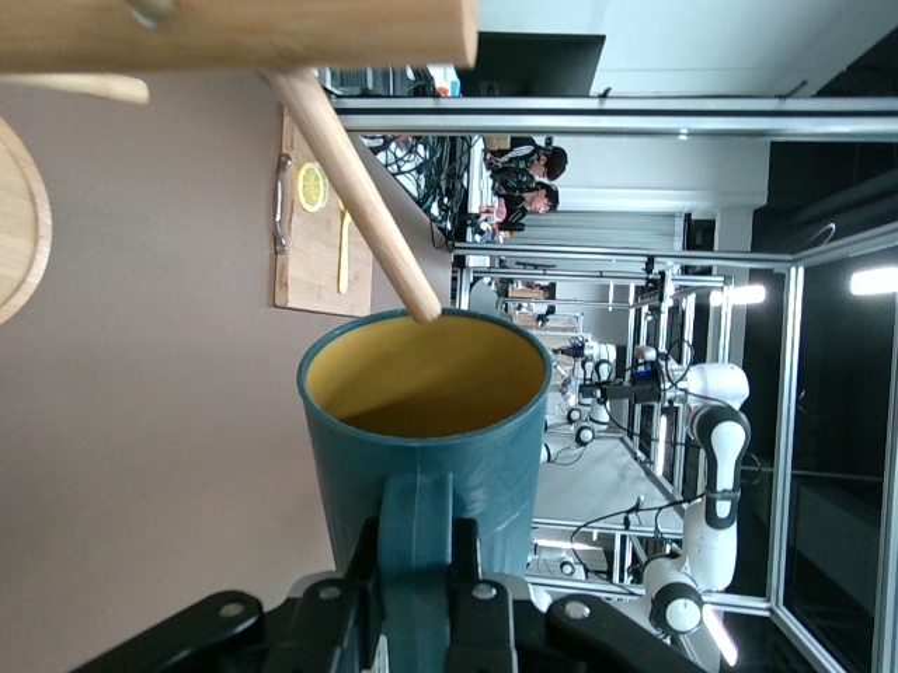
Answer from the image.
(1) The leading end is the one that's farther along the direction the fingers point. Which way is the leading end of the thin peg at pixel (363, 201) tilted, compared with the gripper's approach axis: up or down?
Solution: down
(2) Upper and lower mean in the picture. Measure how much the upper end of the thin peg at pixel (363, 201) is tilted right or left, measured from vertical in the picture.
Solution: left by 30°
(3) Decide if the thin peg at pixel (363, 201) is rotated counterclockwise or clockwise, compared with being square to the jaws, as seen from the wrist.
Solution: counterclockwise
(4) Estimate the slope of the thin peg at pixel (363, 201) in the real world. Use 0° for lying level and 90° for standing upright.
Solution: 18°
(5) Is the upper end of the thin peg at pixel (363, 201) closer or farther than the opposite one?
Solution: closer
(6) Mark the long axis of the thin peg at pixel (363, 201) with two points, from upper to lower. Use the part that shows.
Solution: (284, 64) and (432, 321)
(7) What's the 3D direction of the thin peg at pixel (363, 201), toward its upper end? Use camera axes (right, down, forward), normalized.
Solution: (-0.38, -0.68, -0.62)
